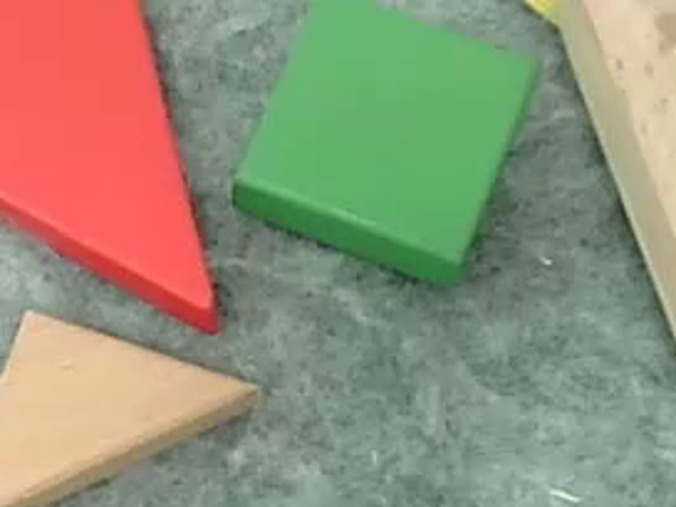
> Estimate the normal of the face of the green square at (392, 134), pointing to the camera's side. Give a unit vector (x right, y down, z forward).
x=0.07, y=-0.50, z=-0.86
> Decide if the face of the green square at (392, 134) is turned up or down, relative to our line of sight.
Up.
